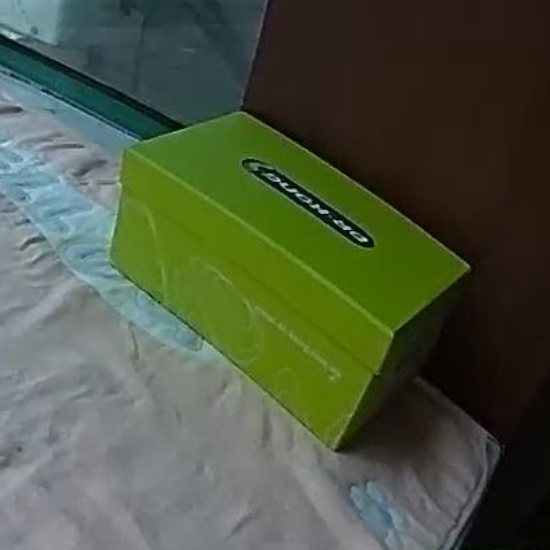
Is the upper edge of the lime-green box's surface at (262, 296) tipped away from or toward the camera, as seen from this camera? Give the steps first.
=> Normal (right, down, forward): (-0.54, 0.27, -0.80)
Result: toward
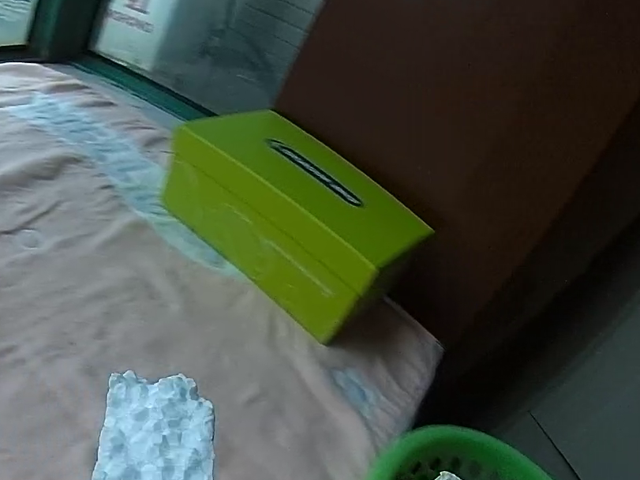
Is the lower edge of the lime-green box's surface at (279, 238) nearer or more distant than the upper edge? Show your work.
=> Normal (right, down, forward): (-0.50, 0.25, -0.83)
Result: more distant
